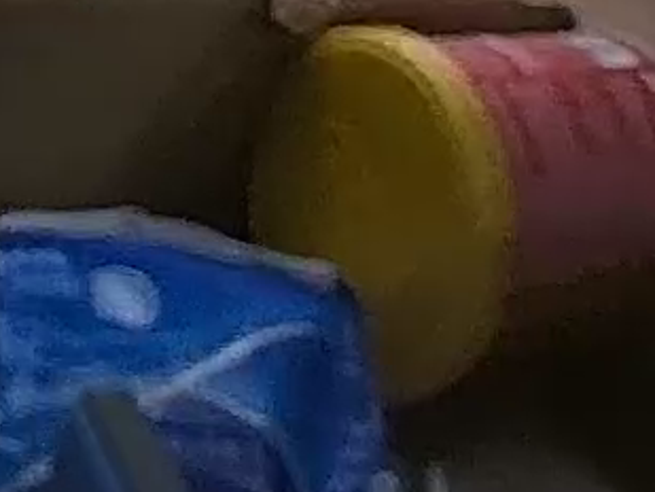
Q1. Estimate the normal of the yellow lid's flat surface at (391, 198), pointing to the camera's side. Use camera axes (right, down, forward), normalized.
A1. (-0.74, 0.14, -0.66)

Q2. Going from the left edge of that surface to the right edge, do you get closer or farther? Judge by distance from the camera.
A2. closer

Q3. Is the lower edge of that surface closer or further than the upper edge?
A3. further

